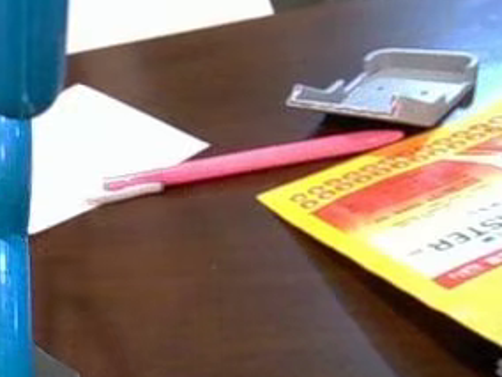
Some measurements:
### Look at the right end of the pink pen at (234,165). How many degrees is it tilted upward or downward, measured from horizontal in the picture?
11 degrees up

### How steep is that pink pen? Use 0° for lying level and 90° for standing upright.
1 degree

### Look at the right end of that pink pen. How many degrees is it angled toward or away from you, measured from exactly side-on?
1 degree away

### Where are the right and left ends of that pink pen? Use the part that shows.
(403,132) and (89,192)

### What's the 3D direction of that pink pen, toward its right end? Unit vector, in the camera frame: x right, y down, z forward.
[0.99, -0.17, 0.04]

